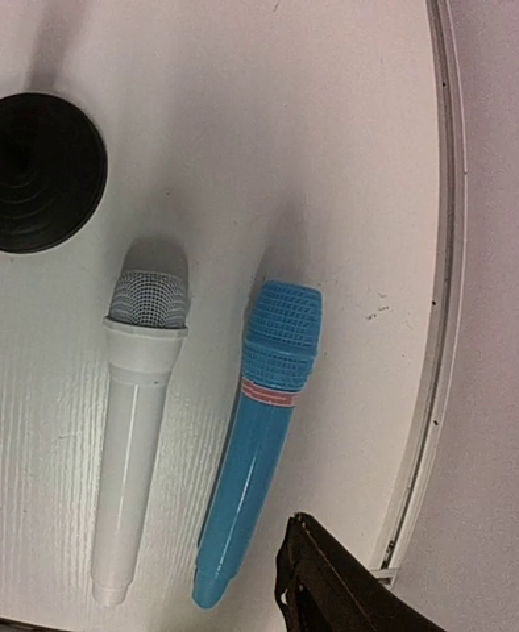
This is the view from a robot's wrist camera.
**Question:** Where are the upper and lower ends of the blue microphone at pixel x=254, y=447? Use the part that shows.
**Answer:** x=295, y=285 and x=199, y=606

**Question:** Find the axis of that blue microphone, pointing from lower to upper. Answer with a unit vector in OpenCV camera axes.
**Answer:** (0.22, -0.97, -0.11)

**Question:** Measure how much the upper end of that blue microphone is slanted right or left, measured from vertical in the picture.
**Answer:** Right by 17 degrees.

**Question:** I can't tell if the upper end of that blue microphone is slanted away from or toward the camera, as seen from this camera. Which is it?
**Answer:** Toward.

